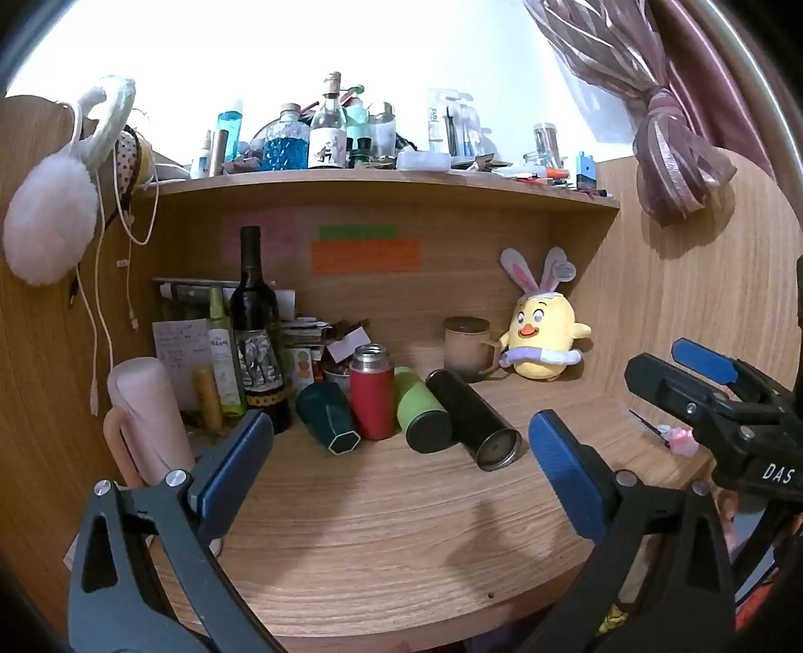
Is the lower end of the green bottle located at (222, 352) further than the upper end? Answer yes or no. yes
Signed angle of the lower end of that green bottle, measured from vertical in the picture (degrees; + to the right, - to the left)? 8
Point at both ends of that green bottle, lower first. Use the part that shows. (233, 416) and (215, 286)
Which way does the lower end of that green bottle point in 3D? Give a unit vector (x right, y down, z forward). (0.00, 0.98, 0.20)
